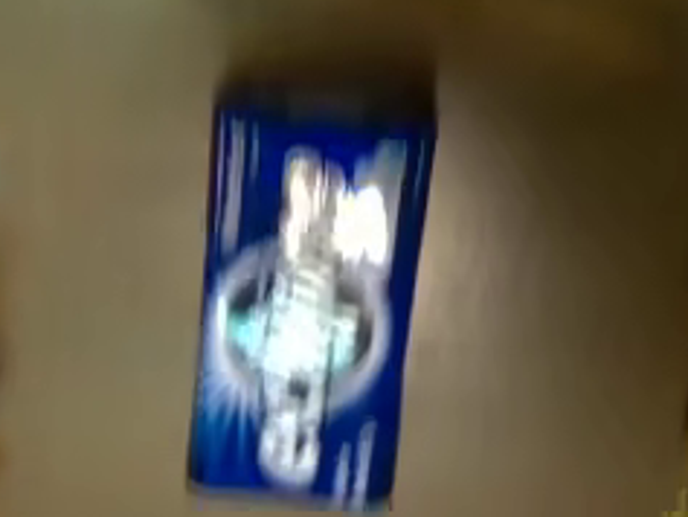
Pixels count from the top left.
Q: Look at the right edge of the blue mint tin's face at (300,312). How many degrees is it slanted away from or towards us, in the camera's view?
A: 4° towards.
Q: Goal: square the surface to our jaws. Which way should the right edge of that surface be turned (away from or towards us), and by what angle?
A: Turn it 1° towards us.
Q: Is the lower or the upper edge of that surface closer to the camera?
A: Upper.
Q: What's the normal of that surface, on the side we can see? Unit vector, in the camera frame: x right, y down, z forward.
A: [-0.03, 0.40, -0.92]
